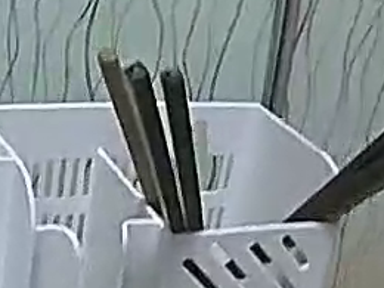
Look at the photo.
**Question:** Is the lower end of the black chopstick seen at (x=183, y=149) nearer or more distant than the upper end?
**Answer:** More distant

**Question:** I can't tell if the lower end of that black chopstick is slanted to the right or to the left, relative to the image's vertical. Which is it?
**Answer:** Right

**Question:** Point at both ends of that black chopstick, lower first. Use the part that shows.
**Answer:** (x=195, y=232) and (x=171, y=66)

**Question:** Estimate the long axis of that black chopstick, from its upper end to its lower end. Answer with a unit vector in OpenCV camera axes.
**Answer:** x=0.08, y=0.63, z=0.77

